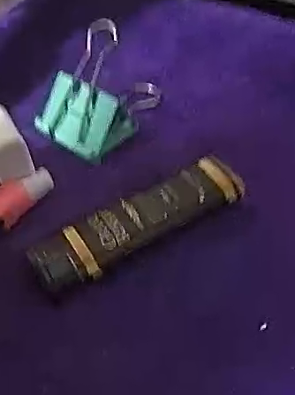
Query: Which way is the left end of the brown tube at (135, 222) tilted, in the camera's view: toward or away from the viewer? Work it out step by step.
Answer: Ends: left (38, 281); right (233, 167)
Axis, right to left (right, down, forward): (-0.83, 0.46, -0.31)
Result: Toward the viewer.
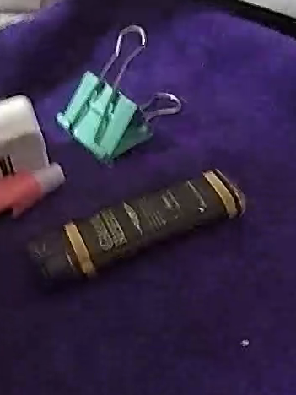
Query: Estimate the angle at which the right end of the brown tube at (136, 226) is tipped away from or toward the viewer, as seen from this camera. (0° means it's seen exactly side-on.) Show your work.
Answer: Ends: right (239, 186); left (35, 271)
Axis, left to right (right, down, forward): (0.91, -0.33, 0.27)
Result: 14 deg away from the viewer.
